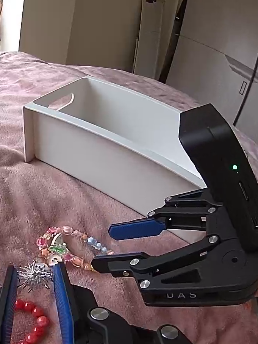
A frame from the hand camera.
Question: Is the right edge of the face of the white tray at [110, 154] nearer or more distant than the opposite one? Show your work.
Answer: Normal (right, down, forward): [-0.39, 0.57, -0.72]
Result: nearer

